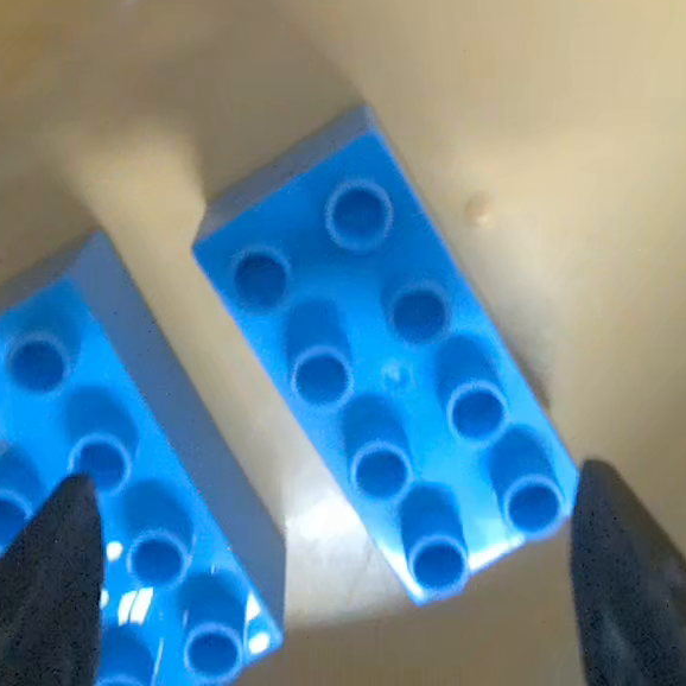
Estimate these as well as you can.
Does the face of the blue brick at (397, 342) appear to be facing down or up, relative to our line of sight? Down
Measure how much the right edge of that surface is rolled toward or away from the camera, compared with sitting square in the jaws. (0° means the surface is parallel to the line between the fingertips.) 0 degrees
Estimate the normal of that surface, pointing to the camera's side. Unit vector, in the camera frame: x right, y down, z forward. [0.02, 0.43, -0.90]
